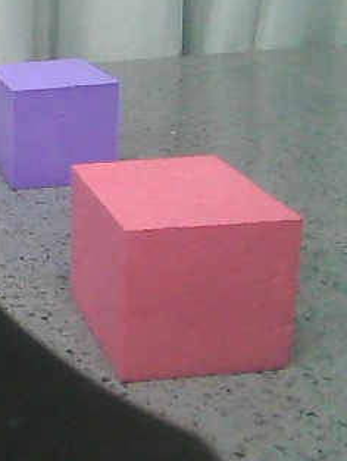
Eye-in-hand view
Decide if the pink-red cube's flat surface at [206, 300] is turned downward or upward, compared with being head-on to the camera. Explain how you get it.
Normal (right, down, forward): (0.36, 0.44, -0.82)
Result: Down
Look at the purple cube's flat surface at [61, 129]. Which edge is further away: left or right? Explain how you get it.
Normal (right, down, forward): (0.42, 0.44, -0.79)
Result: Right
